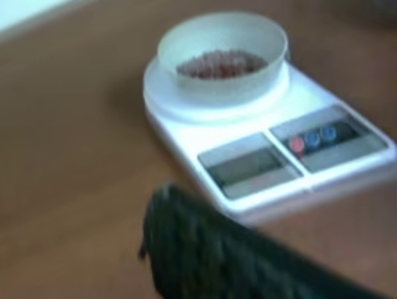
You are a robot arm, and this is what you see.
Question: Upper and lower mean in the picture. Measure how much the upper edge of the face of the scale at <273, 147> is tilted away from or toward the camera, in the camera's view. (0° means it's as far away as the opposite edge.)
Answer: away by 37°

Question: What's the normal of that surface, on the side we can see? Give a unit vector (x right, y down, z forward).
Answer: x=-0.05, y=-0.60, z=-0.80

